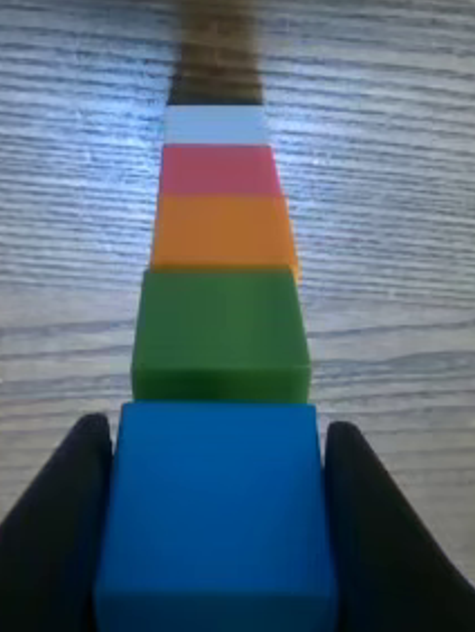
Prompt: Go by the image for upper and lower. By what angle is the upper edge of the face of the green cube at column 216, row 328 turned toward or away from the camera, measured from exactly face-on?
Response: 50 deg away.

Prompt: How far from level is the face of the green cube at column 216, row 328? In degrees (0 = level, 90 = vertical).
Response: 87 deg.

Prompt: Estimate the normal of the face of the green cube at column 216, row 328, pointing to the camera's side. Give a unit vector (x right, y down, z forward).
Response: [0.01, -0.78, -0.62]

